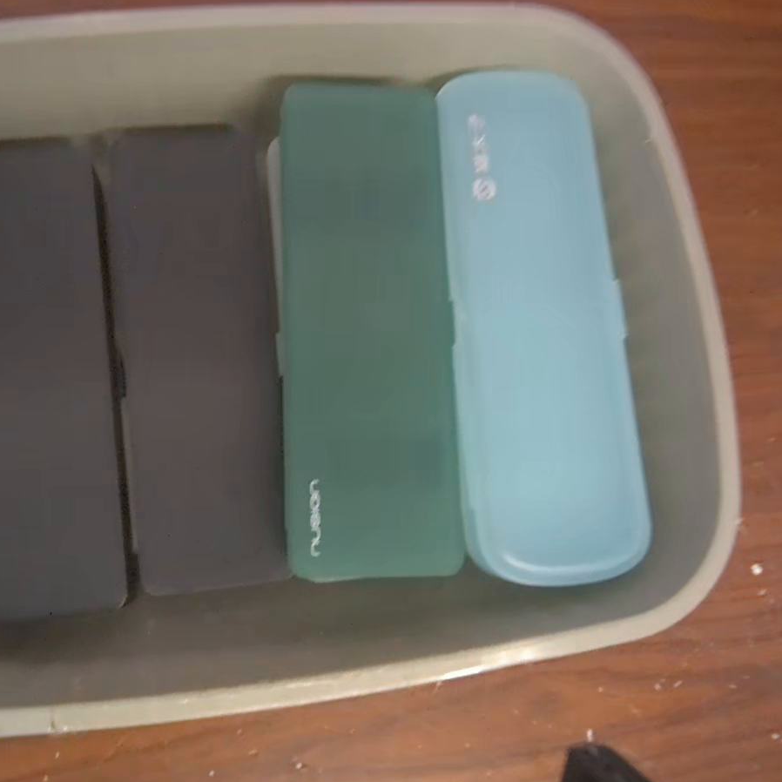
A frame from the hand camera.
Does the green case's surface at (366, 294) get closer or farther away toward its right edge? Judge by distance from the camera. Farther away
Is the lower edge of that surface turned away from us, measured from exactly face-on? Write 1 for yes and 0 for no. 0
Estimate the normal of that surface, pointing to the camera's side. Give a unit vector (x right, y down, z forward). [0.29, -0.16, -0.94]
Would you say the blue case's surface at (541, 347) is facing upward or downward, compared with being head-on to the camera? Up
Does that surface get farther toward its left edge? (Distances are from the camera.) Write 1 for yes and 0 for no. 0
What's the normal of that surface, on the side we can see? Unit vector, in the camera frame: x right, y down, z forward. [0.28, -0.17, -0.95]
